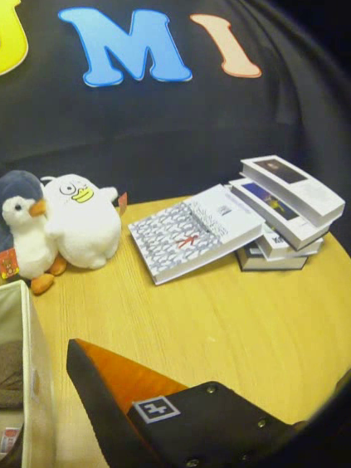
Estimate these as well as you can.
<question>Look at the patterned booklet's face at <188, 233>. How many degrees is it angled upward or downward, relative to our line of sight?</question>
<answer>upward by 47°</answer>
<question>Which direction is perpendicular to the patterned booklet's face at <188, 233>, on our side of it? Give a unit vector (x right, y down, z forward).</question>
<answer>x=-0.18, y=-0.73, z=-0.66</answer>
